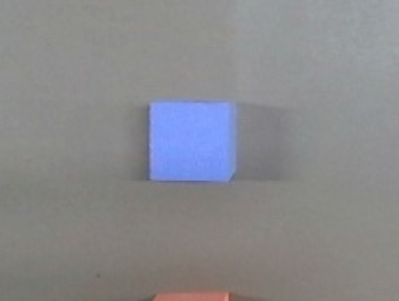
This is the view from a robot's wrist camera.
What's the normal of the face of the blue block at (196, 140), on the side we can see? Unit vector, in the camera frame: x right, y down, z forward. (-0.16, 0.13, -0.98)
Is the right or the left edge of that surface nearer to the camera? Right
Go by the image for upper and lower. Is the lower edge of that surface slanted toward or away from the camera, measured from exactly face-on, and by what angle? Away by 7°
